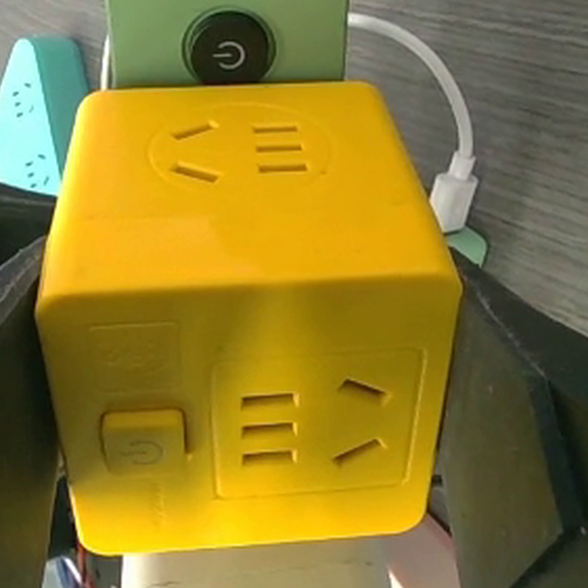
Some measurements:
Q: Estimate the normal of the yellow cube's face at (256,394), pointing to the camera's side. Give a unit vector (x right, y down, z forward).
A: [0.10, 0.58, -0.81]
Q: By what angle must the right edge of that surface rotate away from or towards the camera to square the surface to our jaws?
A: Turn it towards the camera by 4 degrees
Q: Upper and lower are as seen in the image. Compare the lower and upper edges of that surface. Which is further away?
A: The lower edge
